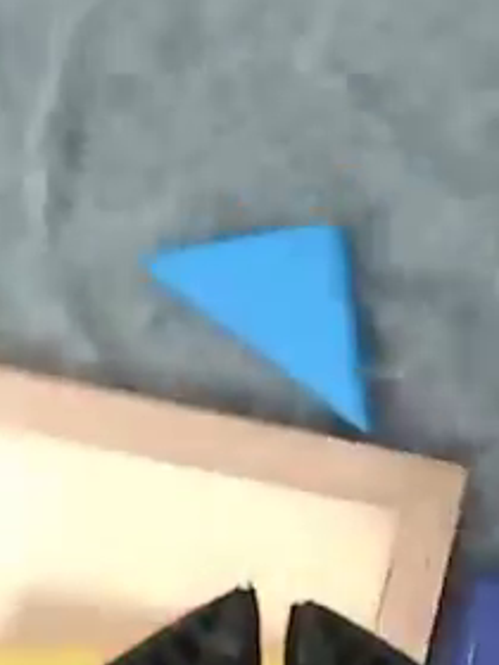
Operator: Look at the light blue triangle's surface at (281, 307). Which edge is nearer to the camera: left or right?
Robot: the right edge
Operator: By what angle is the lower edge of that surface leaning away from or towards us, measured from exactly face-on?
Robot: 7 degrees towards us
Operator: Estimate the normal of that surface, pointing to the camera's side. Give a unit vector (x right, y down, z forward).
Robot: x=-0.20, y=-0.10, z=-0.98
